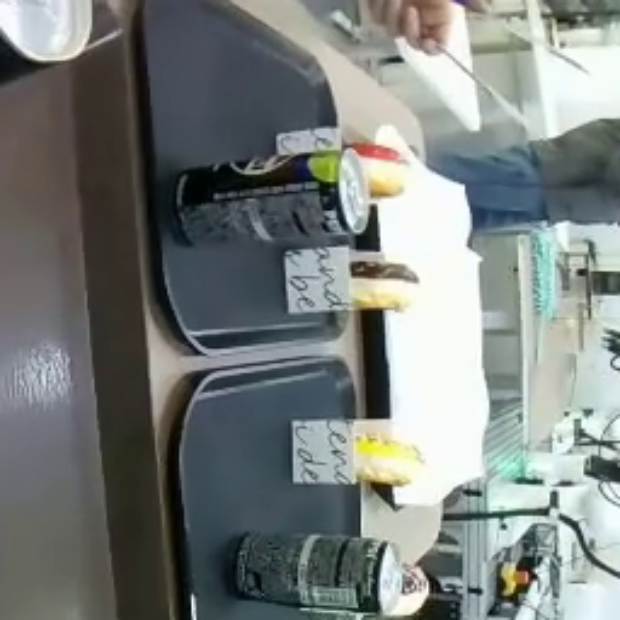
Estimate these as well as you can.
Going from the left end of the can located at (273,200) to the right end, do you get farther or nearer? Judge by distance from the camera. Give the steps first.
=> Ends: right (370,193); left (176,210)
Axis, left to right (right, down, forward): [0.89, -0.02, -0.45]
Result: Nearer
